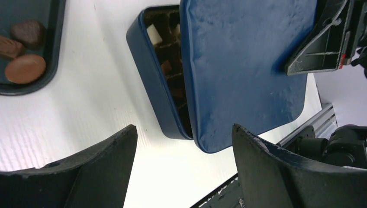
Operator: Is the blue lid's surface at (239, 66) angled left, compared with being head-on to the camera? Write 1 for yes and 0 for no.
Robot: 0
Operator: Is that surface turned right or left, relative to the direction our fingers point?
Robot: right
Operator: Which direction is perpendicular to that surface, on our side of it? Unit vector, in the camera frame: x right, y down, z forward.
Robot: (0.41, 0.23, -0.88)
